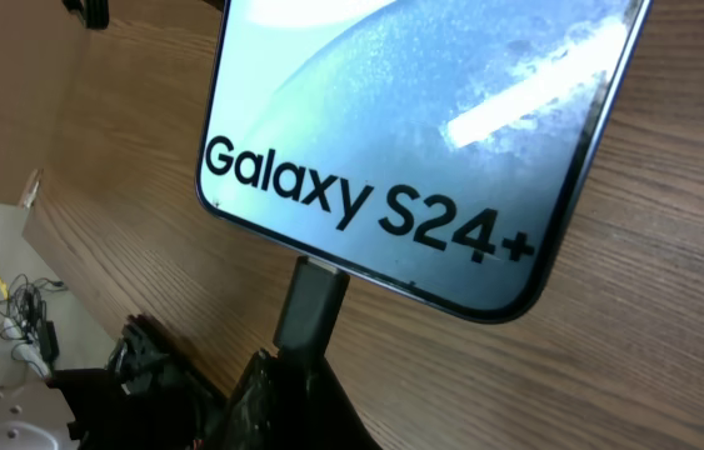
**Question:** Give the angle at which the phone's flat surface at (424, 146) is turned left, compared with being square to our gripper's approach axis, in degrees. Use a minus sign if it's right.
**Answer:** 28

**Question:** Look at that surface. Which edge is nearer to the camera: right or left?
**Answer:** The right edge.

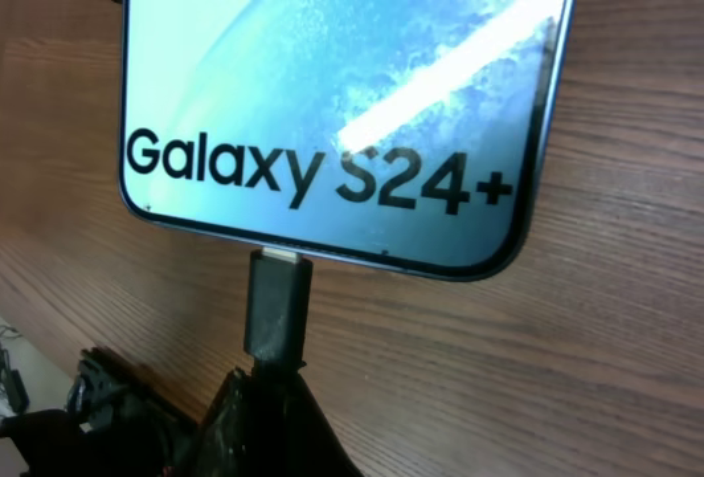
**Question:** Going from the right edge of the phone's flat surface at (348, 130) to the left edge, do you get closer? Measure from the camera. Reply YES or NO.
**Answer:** NO

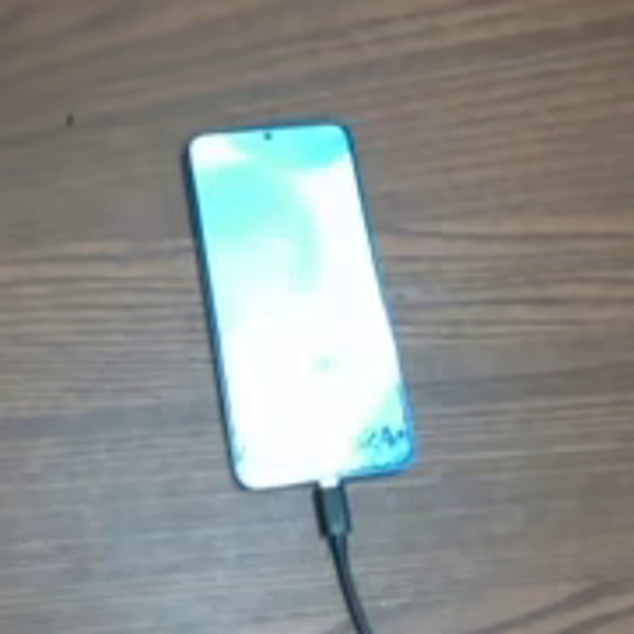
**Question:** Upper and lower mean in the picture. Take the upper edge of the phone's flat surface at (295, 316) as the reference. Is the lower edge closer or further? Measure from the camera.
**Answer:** Closer.

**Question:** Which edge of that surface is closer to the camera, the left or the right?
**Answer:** The left edge.

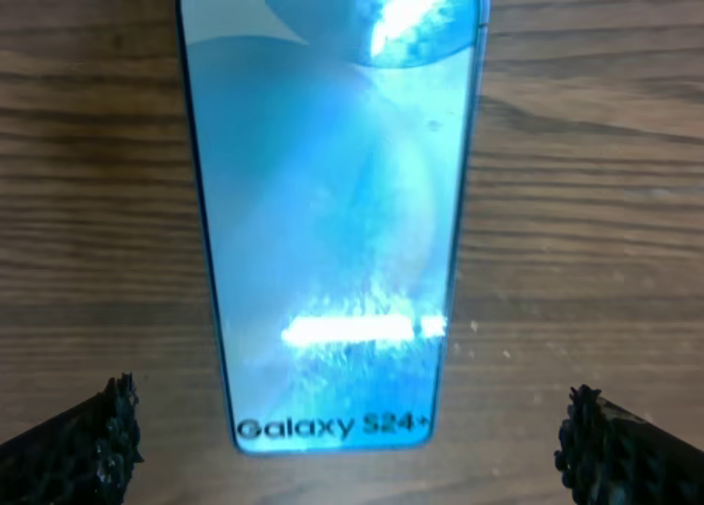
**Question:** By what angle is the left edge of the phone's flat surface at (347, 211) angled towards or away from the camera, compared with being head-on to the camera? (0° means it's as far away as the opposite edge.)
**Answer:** Towards the camera by 4°.

